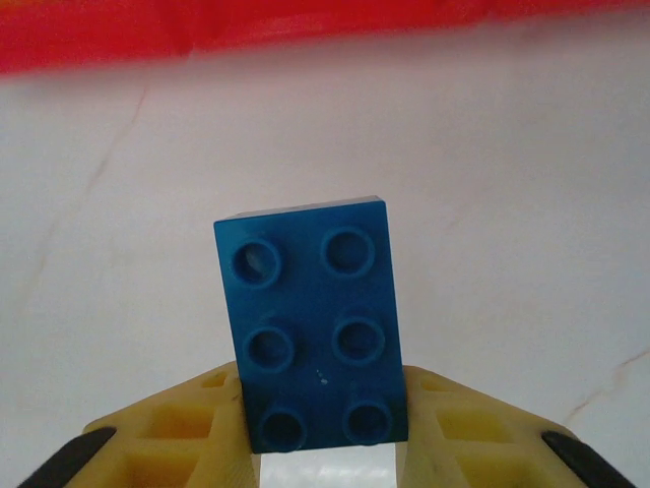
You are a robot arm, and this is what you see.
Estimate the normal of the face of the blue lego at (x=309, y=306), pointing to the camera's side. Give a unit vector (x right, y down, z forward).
[-0.08, 0.11, -0.99]
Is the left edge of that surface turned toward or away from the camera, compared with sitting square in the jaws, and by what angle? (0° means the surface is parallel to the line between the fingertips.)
away by 4 degrees
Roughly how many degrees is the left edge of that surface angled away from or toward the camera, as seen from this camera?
away by 7 degrees
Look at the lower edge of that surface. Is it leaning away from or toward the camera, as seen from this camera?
away
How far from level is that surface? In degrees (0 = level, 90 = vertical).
8 degrees
